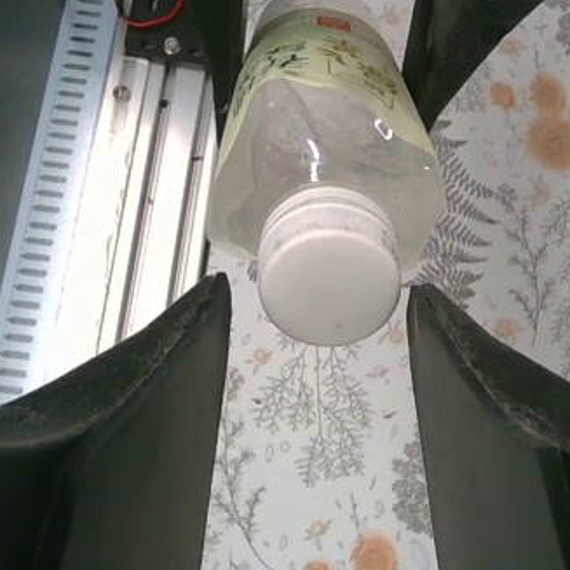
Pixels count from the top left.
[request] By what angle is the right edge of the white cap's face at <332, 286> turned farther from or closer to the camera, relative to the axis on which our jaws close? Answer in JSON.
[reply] {"direction": "farther", "degrees": 2}
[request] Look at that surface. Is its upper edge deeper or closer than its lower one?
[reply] Closer
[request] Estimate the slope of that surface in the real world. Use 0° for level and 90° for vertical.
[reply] 40°
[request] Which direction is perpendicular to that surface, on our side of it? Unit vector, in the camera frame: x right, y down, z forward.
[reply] (-0.03, 0.51, -0.86)
